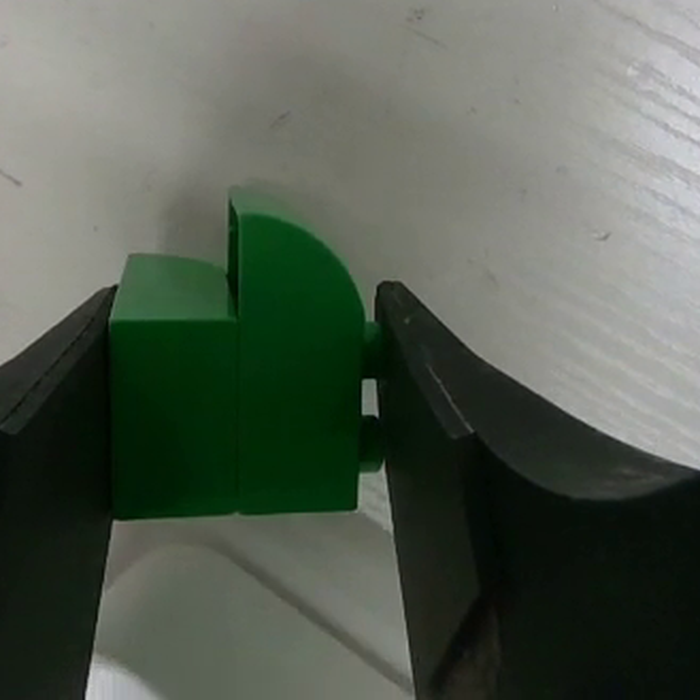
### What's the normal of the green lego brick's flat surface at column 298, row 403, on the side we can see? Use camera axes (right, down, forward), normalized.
[0.22, 0.28, -0.93]

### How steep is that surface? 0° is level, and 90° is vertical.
26 degrees

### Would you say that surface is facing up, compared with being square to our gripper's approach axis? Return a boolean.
True

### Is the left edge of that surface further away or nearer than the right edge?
Nearer

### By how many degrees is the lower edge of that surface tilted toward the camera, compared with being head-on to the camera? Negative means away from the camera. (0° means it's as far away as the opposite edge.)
-20

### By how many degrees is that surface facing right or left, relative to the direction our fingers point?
Right by 12 degrees

